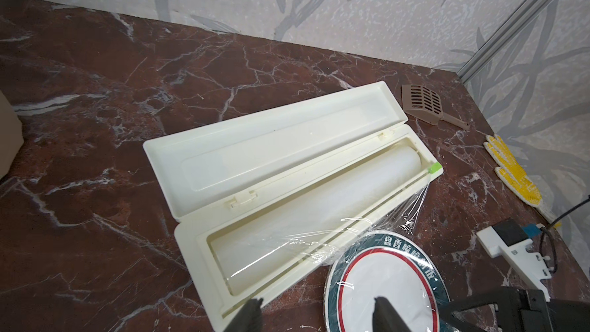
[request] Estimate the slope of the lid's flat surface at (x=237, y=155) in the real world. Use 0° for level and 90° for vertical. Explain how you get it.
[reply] Normal (right, down, forward): x=0.34, y=-0.43, z=-0.84
Up: x=0.25, y=-0.51, z=-0.82
Result: 7 deg.
